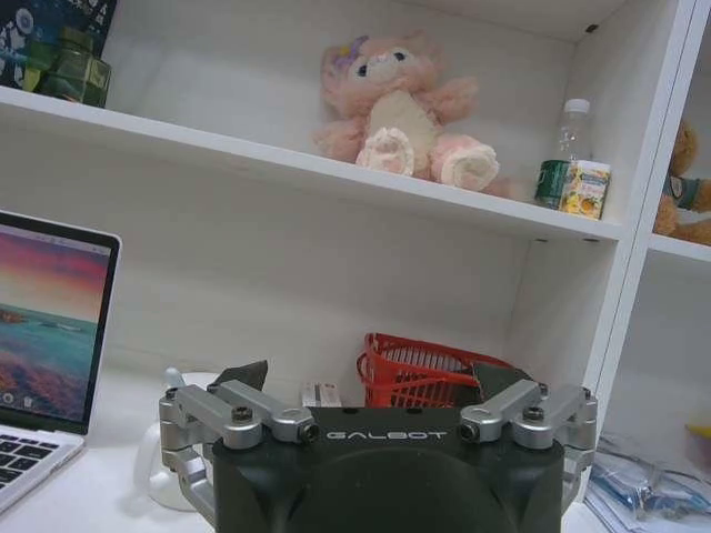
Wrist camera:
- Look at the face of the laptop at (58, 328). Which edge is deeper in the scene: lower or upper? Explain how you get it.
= Normal (right, down, forward): [0.03, 0.07, -1.00]
Result: lower
